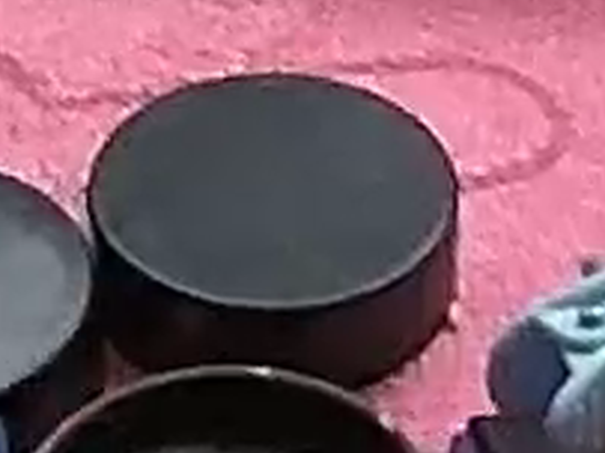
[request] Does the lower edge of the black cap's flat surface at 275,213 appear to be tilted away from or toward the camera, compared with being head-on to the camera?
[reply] toward
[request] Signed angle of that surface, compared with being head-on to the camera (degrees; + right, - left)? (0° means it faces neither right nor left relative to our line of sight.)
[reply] 1
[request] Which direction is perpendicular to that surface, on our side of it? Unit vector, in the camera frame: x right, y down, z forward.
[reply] [0.02, -0.75, -0.66]
